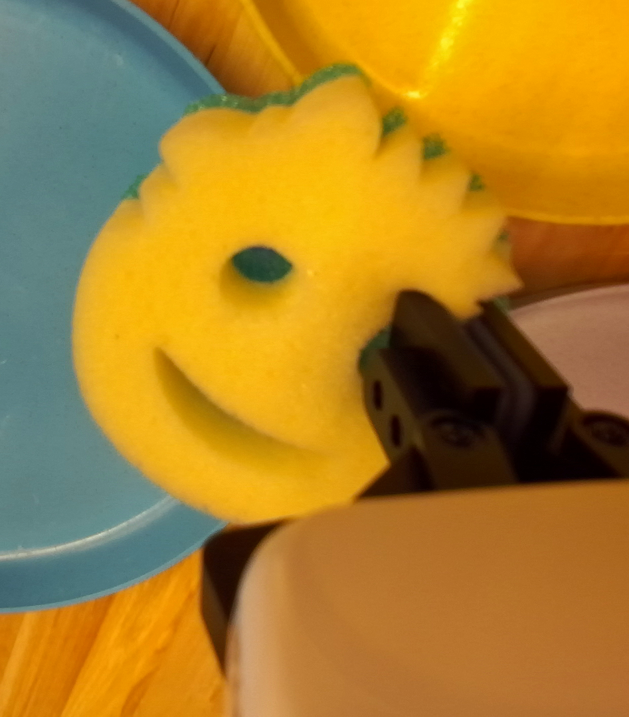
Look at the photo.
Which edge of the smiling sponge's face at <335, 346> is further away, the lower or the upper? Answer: The lower edge.
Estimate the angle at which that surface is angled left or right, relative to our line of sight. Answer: Right by 9°.
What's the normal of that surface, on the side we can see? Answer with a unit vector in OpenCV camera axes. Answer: (0.11, 0.44, -0.89)
